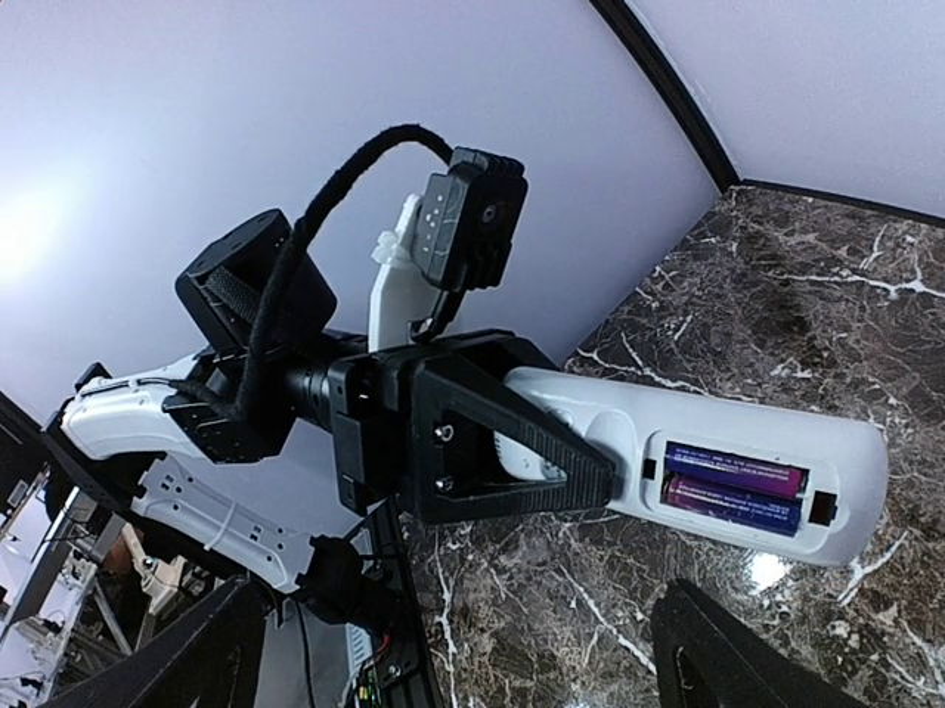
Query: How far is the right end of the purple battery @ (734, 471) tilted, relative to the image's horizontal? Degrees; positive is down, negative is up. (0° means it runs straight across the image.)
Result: 12
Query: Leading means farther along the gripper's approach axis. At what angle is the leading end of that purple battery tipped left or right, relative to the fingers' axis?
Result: 49 degrees left
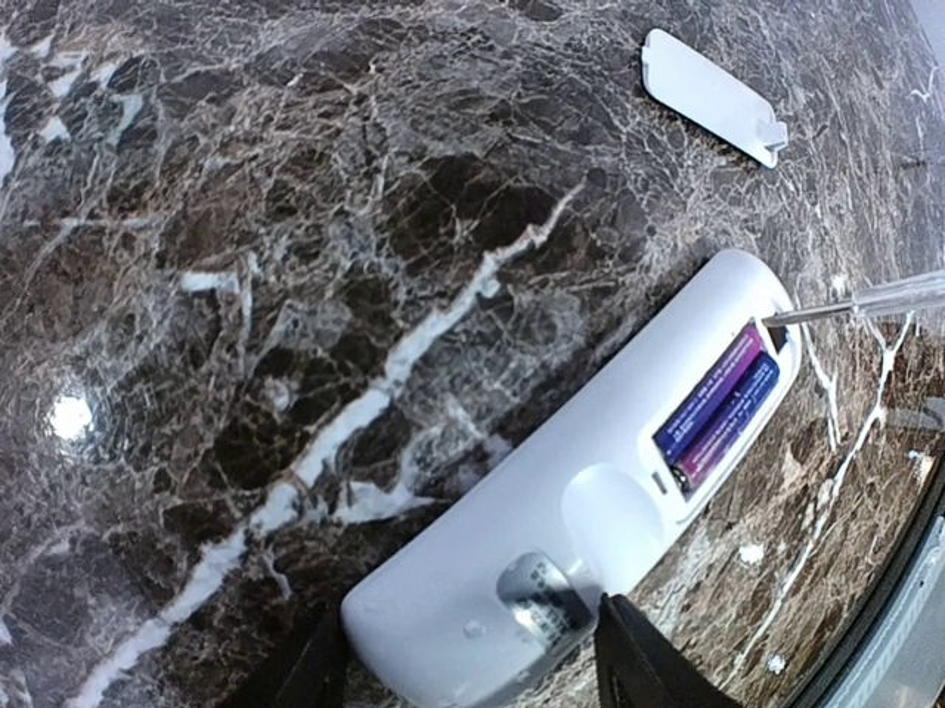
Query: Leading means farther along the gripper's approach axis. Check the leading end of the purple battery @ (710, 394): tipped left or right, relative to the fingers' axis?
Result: right
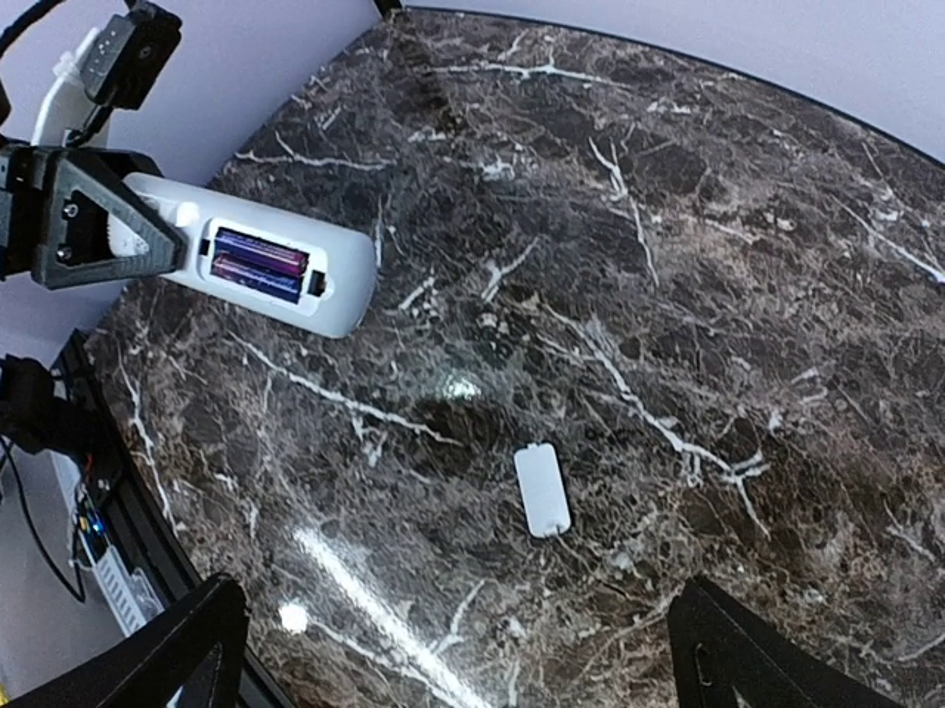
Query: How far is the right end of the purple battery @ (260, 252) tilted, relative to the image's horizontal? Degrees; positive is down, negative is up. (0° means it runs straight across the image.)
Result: 19
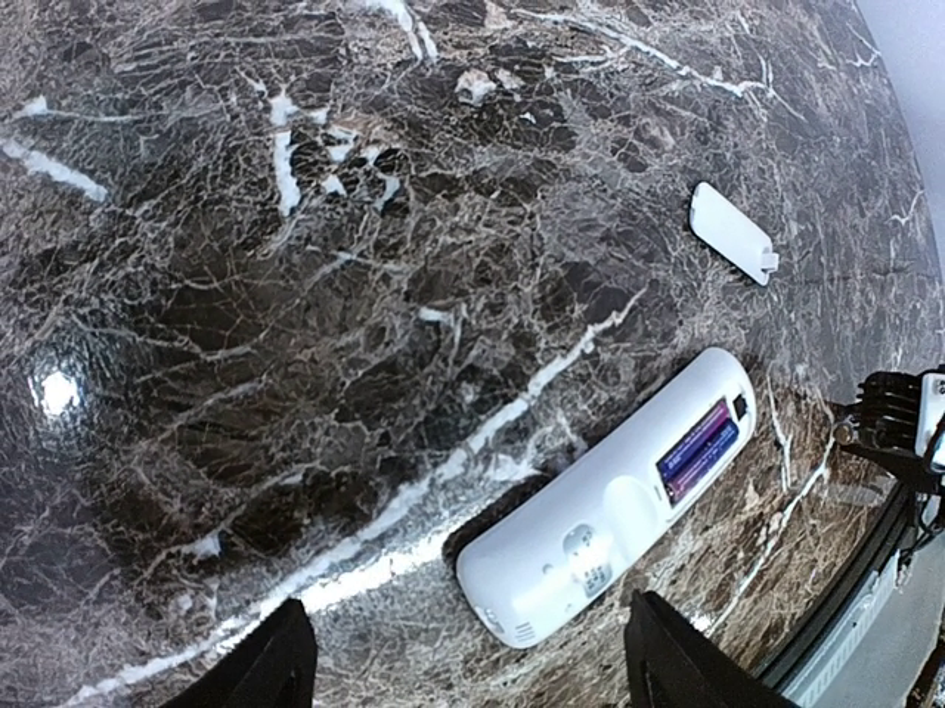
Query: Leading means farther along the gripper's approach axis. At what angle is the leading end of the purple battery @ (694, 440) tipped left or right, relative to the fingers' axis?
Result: 56 degrees right
